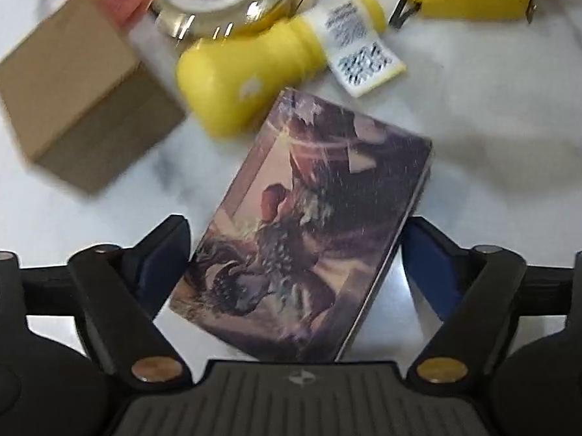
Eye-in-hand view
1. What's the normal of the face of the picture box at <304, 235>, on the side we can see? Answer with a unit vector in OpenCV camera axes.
[-0.21, -0.17, -0.96]
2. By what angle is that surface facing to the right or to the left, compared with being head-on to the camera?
left by 10°
